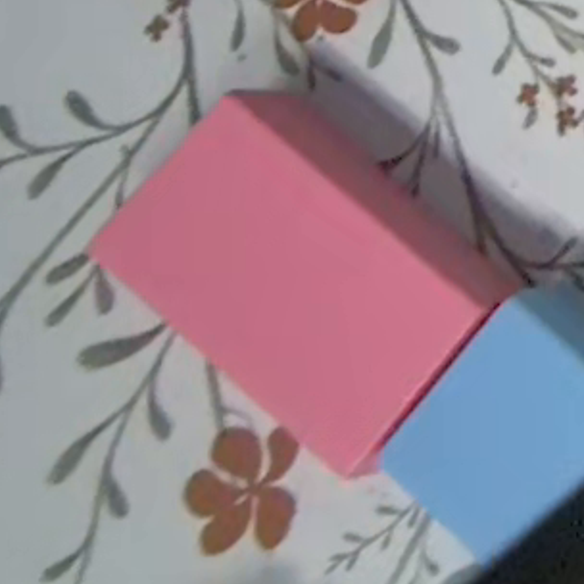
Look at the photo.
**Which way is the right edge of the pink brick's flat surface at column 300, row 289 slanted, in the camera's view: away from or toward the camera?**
Toward the camera

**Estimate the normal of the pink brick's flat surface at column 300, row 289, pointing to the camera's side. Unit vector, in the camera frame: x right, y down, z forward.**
x=-0.57, y=-0.01, z=-0.82

